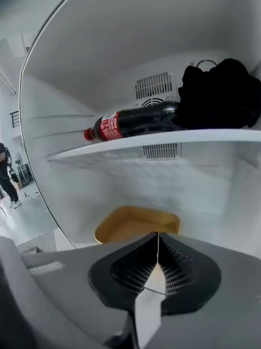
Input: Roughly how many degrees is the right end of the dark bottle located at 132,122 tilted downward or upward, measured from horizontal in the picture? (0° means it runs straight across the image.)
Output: 12 deg upward
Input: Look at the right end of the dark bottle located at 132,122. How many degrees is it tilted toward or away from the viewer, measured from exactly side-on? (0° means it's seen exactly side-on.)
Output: 31 deg toward the viewer
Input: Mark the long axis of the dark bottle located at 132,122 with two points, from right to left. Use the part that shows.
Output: 180,115 and 84,135
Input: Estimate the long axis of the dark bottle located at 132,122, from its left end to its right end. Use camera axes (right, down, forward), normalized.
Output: x=0.86, y=-0.02, z=-0.50
